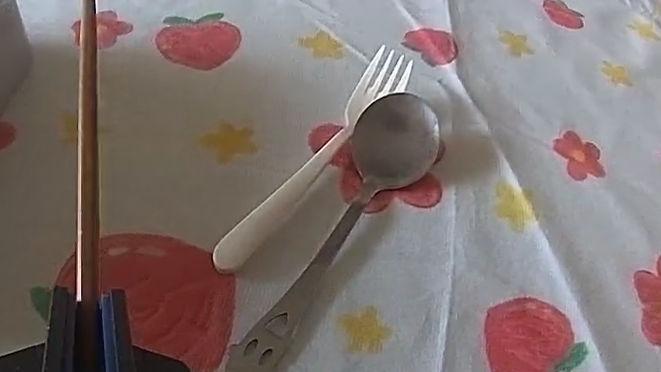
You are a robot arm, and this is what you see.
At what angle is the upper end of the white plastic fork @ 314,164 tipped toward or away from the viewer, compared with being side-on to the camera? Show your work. Ends: upper 401,51; lower 220,272
Axis, lower to upper (right, down, forward): (0.49, -0.62, 0.61)
Result: away from the viewer by 41 degrees
